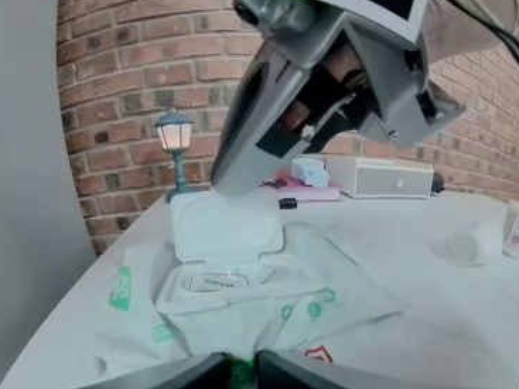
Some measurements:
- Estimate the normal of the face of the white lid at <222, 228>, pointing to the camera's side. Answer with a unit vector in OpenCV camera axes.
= (0.09, -0.16, -0.98)
